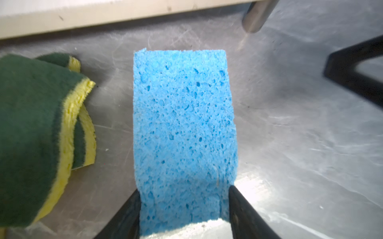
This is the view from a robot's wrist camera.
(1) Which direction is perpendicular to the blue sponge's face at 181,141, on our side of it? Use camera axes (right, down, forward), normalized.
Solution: (0.12, -0.21, -0.97)
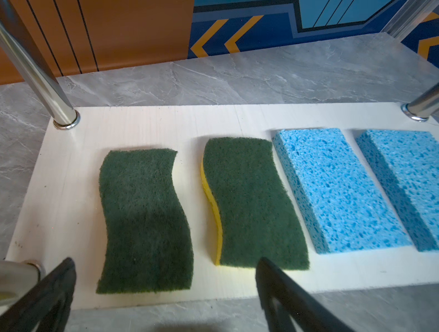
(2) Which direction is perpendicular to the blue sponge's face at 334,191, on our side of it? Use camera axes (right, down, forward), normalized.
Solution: (0.26, -0.49, -0.83)
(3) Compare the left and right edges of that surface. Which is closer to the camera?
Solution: left
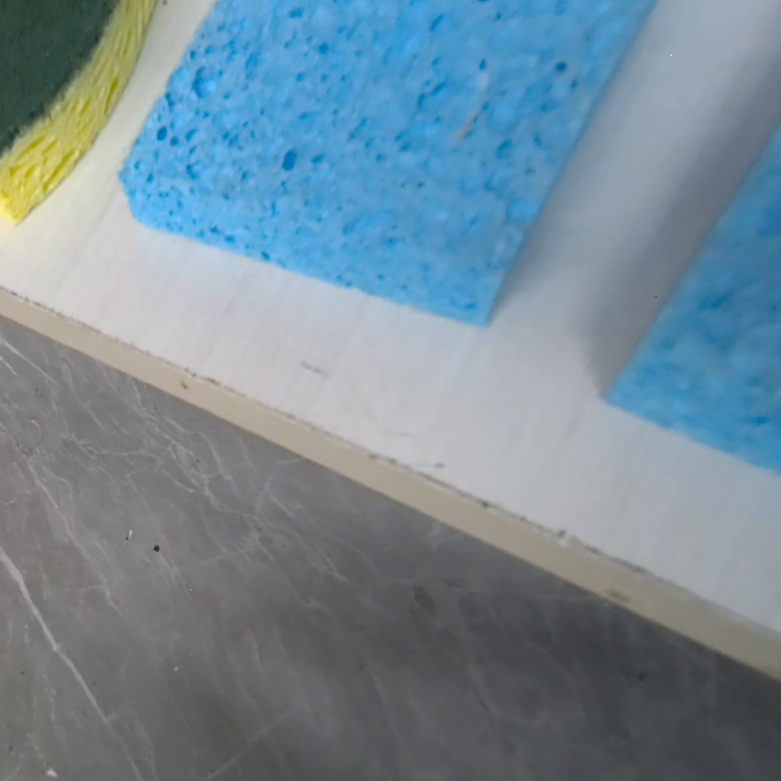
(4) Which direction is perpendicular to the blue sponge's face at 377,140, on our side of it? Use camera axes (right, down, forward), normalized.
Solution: (0.02, -0.44, -0.90)
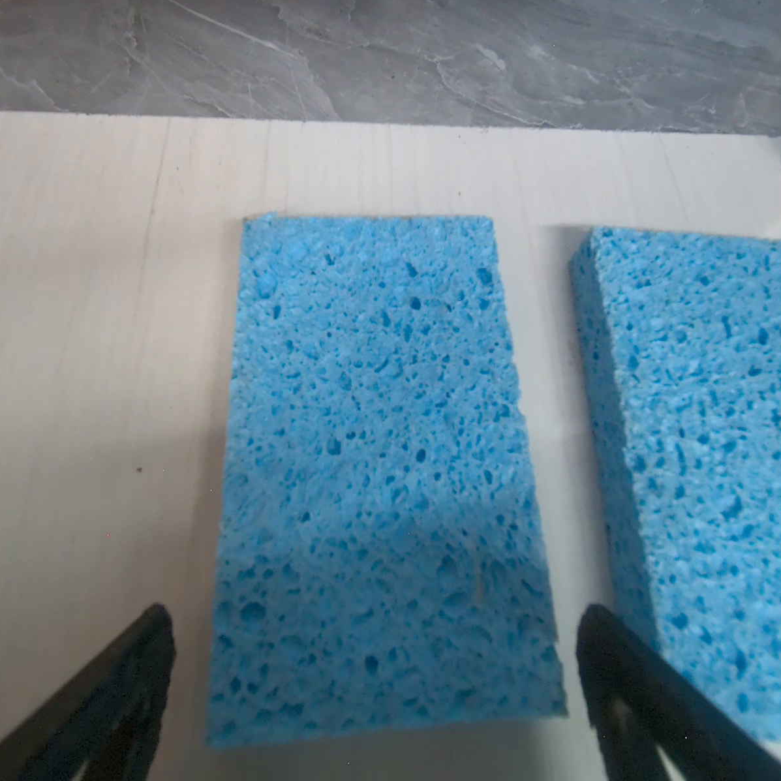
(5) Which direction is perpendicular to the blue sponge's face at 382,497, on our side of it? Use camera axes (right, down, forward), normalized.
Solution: (0.08, -0.35, -0.93)
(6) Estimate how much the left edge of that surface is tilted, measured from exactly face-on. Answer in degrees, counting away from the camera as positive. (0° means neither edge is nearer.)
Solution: -4
